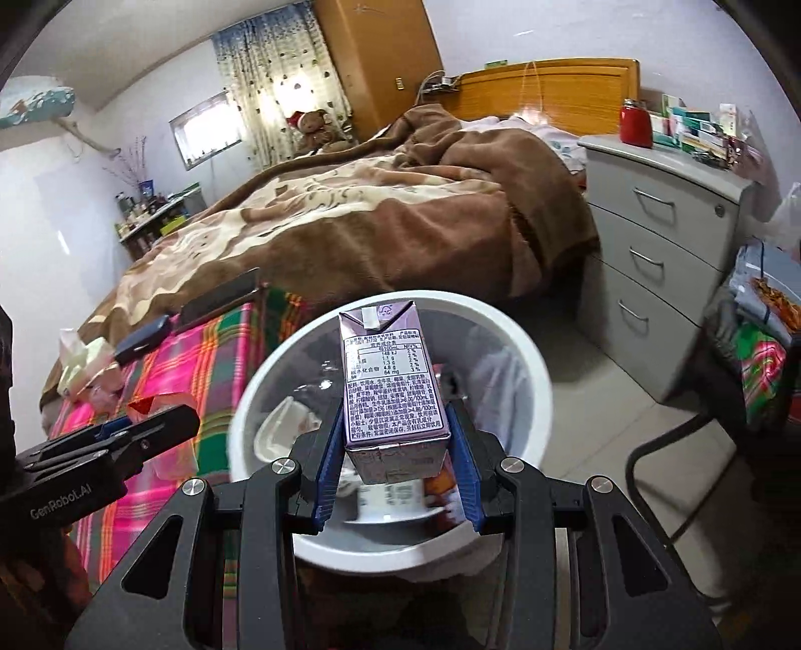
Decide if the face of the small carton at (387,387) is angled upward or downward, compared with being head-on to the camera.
upward
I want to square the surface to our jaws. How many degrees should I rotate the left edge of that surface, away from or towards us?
turn it towards us by 5 deg
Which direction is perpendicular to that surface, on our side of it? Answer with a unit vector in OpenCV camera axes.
(-0.06, -0.67, -0.74)
